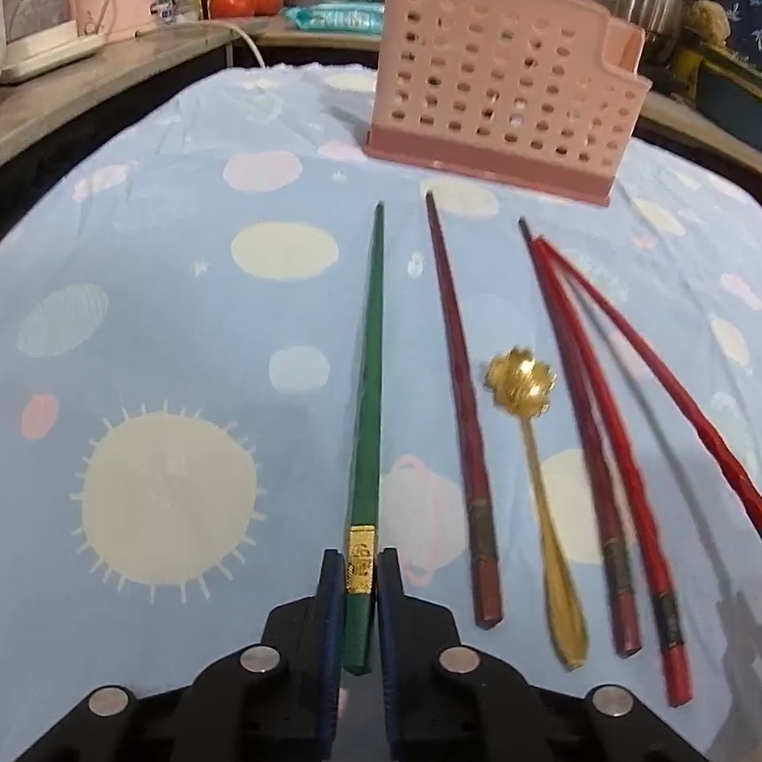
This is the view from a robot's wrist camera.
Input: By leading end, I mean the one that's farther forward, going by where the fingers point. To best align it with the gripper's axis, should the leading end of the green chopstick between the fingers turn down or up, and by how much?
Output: turn it down by 34°
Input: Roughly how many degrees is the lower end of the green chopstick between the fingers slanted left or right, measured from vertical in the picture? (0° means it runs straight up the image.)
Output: left by 3°
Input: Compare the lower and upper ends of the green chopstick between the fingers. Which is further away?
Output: upper
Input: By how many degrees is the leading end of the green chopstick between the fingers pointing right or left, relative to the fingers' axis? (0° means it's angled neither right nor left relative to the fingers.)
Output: right by 4°
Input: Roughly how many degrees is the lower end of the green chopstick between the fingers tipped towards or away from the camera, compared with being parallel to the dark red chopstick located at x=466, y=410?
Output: towards by 7°
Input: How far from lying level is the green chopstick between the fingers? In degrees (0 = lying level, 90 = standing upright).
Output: 7°
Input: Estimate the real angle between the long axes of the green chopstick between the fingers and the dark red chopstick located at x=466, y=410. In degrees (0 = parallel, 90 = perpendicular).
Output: 7°
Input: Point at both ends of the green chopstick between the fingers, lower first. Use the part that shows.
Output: x=355, y=675 and x=378, y=203
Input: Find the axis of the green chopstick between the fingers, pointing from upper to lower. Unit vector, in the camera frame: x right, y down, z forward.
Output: [-0.02, 0.68, -0.73]
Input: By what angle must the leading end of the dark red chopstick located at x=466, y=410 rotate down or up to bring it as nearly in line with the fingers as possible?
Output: turn it down by 40°
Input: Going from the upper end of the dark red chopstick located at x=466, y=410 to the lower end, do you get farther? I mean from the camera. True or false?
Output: false
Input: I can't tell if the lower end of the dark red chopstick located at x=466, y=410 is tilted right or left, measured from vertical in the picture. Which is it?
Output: right
